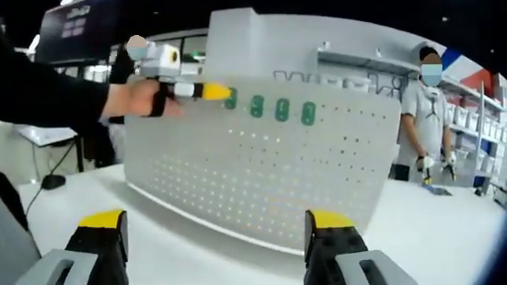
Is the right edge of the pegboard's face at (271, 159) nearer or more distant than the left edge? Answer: nearer
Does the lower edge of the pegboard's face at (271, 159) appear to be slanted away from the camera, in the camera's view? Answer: yes
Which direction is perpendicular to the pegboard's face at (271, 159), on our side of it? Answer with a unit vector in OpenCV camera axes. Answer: x=-0.29, y=0.15, z=-0.94
